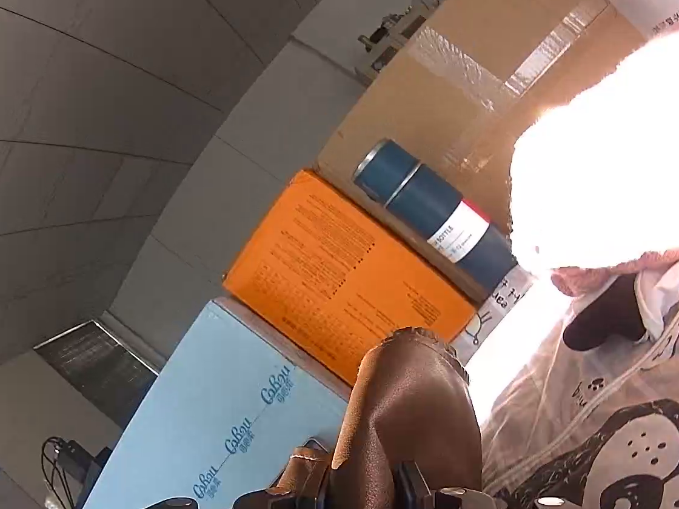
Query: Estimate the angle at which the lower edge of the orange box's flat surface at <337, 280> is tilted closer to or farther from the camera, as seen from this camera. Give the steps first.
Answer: Normal (right, down, forward): [-0.21, 0.20, -0.96]
Result: Farther by 15 degrees.
